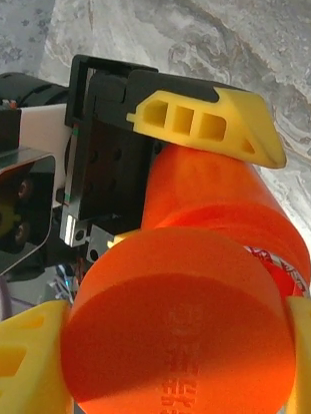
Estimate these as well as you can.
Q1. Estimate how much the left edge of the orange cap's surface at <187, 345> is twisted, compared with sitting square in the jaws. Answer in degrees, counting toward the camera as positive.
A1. -1

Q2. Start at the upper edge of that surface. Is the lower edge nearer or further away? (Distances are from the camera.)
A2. further away

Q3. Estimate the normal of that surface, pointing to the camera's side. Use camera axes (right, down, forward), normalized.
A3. (-0.06, 0.35, -0.94)

